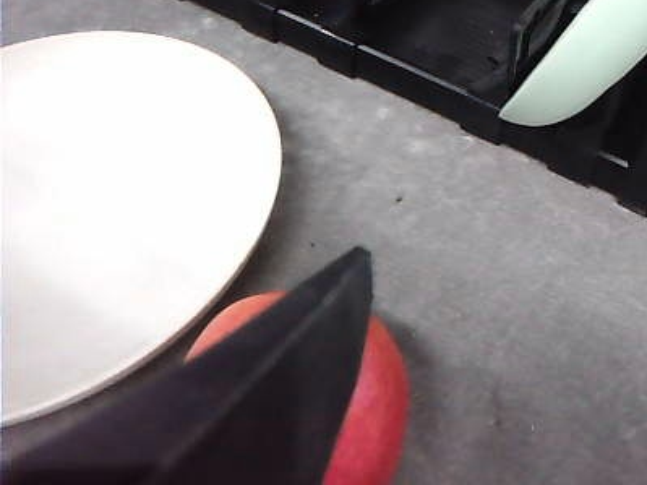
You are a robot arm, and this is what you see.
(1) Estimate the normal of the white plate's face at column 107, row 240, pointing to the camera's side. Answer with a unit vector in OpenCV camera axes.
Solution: [-0.17, -0.54, -0.83]
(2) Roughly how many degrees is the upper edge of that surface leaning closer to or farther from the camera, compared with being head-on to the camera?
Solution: Farther by 36°
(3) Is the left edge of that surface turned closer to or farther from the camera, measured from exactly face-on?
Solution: Farther
